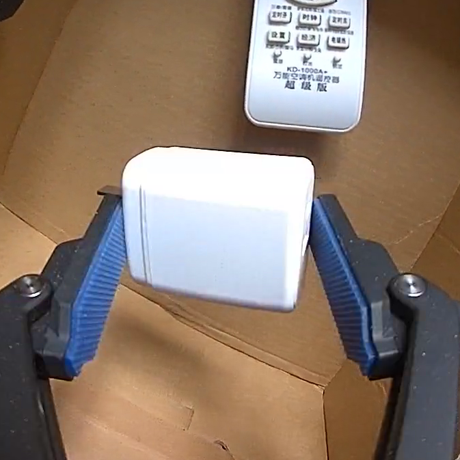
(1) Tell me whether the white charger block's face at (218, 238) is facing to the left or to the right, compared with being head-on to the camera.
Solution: left
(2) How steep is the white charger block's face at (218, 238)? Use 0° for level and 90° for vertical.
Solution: 4°
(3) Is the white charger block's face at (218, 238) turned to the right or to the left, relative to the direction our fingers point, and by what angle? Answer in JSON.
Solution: {"direction": "left", "degrees": 13}
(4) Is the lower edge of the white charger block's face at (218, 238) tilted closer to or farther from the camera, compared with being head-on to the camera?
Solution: farther
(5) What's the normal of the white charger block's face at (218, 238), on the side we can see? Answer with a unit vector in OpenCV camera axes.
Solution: (-0.20, 0.30, -0.93)
